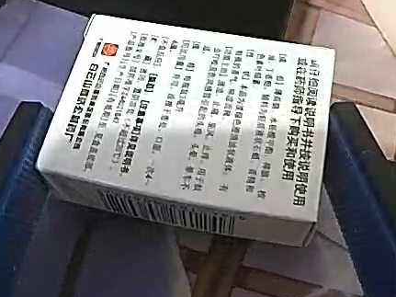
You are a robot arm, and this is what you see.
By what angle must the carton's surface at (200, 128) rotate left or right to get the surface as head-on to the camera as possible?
Turn it right by 1 degree
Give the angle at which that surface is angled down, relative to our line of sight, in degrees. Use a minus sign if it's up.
-27
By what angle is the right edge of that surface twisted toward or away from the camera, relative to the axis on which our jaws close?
Toward by 2 degrees
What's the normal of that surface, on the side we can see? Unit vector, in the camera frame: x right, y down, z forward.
x=-0.02, y=-0.42, z=-0.91
